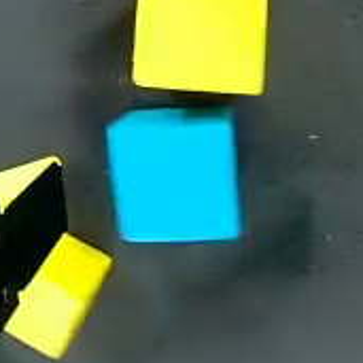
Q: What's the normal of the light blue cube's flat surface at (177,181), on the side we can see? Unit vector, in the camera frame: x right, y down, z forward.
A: (-0.12, 0.27, -0.95)
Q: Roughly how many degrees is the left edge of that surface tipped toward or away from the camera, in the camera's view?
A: away from the camera by 8 deg
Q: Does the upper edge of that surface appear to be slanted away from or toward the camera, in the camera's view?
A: toward the camera
